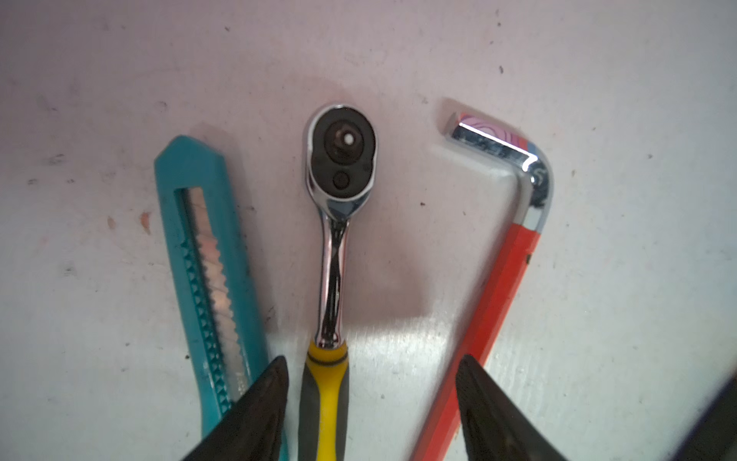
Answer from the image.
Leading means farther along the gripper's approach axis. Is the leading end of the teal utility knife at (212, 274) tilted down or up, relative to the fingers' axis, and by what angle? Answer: 73 deg up
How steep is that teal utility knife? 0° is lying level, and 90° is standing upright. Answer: 1 deg
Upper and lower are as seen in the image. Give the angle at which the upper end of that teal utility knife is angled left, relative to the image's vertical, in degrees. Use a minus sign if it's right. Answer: 12
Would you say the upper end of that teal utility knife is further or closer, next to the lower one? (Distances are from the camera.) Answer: closer
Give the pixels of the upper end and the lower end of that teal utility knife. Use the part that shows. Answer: (183, 136) and (242, 417)
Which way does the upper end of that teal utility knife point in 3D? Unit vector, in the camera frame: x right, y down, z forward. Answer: [-0.11, -0.98, -0.18]
